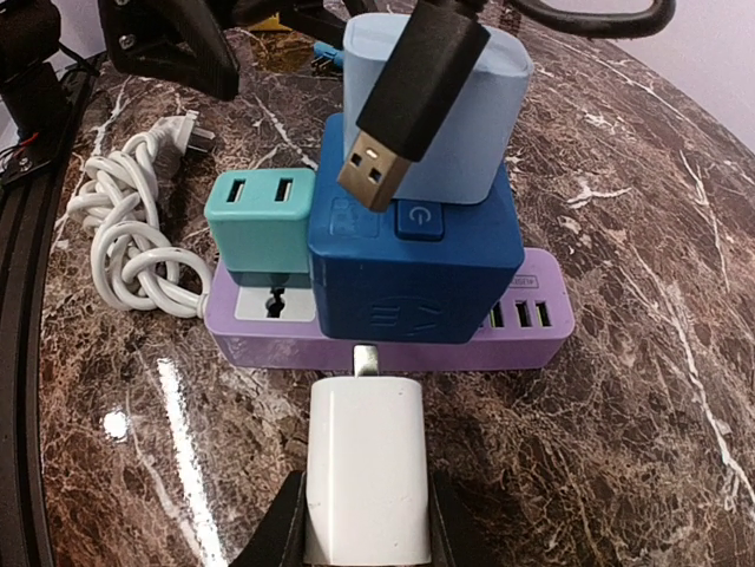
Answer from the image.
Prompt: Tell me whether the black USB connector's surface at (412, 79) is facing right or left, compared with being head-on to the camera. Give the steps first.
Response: Normal (right, down, forward): [-0.52, 0.23, -0.82]
Result: left

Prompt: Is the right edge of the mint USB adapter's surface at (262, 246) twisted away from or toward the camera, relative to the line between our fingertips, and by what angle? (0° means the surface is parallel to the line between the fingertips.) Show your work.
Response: Normal (right, down, forward): [-0.02, 0.82, -0.58]
Line between the fingertips: [1.00, -0.01, 0.02]
Result: toward by 2 deg

